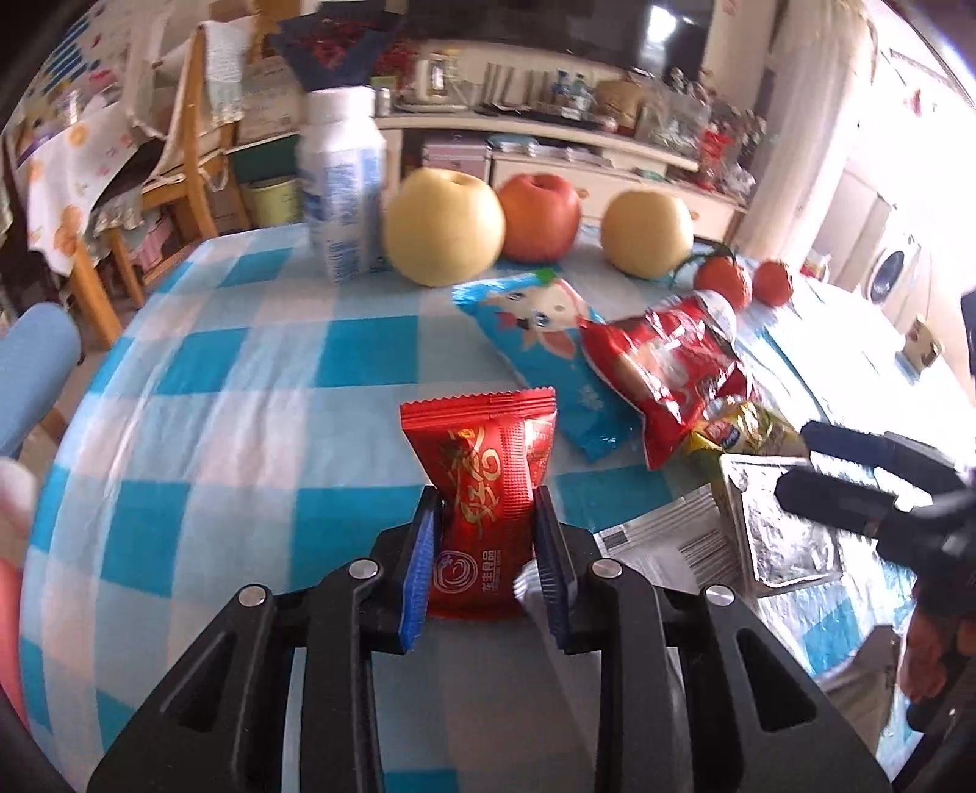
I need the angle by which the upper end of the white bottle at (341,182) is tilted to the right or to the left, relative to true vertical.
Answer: to the left by 1 deg
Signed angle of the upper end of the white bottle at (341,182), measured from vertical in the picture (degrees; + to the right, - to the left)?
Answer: -4
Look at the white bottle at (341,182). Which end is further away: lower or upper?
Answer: the lower end
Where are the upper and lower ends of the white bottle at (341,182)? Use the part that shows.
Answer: (338,87) and (352,278)
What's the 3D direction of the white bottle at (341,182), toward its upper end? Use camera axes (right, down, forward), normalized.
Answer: x=0.07, y=-0.70, z=-0.71
